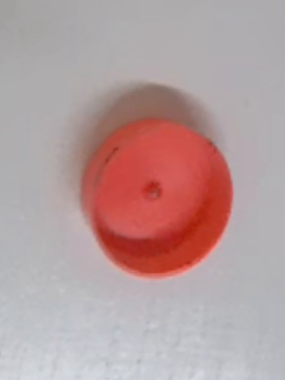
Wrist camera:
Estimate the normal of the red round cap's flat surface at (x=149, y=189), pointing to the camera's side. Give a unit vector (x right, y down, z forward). x=0.30, y=0.27, z=-0.91
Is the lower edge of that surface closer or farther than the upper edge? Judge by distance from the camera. Farther.
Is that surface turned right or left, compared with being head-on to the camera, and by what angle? Right by 18°.
